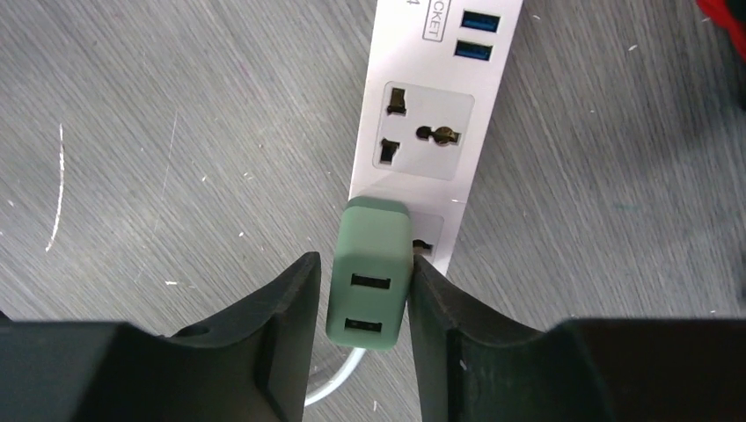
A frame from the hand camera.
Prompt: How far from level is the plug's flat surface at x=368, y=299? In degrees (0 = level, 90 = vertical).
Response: 6 degrees

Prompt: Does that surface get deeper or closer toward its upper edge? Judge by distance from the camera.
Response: closer

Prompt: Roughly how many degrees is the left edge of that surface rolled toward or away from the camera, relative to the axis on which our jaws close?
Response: away from the camera by 3 degrees

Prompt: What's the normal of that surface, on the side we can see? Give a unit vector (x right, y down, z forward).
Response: x=-0.04, y=0.31, z=-0.95

